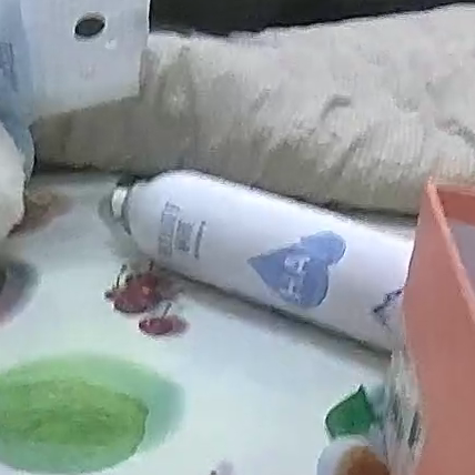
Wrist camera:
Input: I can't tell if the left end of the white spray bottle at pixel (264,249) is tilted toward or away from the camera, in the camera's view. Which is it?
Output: away
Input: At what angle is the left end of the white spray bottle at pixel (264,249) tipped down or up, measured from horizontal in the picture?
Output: up by 20 degrees
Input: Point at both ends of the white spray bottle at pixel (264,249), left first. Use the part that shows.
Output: (112,198) and (414,306)
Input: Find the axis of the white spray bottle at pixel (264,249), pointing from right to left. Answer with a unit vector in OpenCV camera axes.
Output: x=-0.84, y=-0.29, z=0.46
